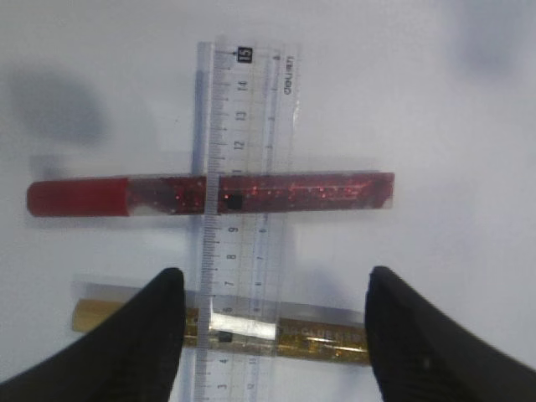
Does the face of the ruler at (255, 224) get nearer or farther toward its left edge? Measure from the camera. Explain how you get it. Normal (right, down, forward): [0.17, 0.21, -0.96]
Result: Nearer
